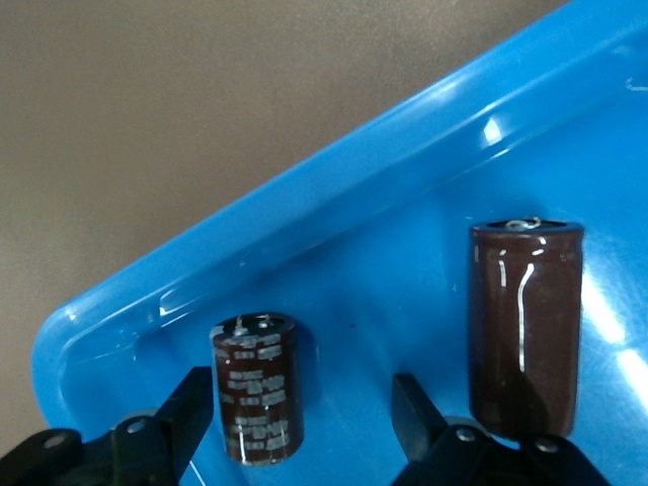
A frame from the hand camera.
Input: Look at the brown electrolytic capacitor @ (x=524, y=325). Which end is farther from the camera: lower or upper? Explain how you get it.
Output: Ends: upper (x=529, y=218); lower (x=518, y=440)
Axis, lower to upper (right, down, forward): (-0.06, -0.98, -0.18)
Result: lower
